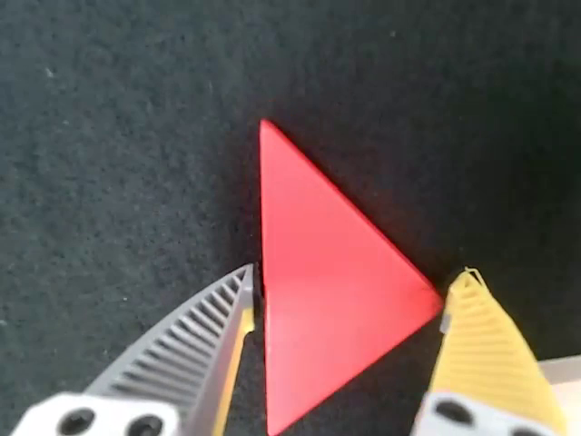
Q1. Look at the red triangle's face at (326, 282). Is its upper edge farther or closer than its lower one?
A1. closer

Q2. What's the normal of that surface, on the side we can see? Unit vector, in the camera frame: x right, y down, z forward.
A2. (-0.01, 0.36, -0.93)

